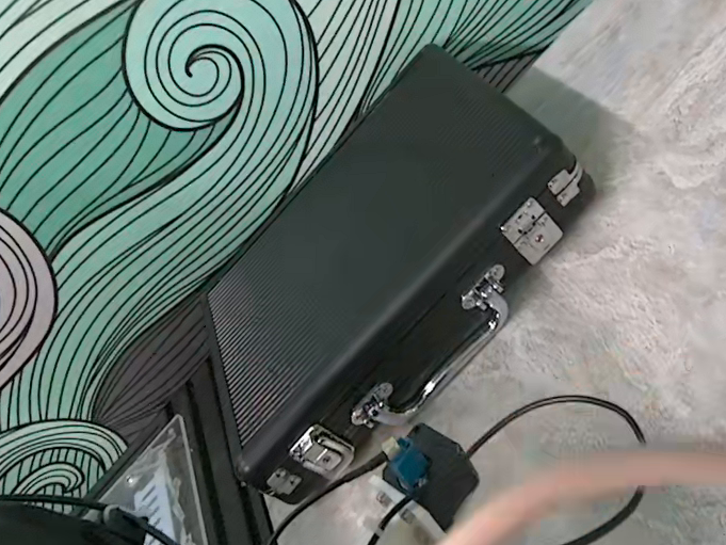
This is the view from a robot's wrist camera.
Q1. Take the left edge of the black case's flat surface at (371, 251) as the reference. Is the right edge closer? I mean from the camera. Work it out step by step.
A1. Normal (right, down, forward): x=-0.63, y=-0.49, z=-0.61
Result: yes

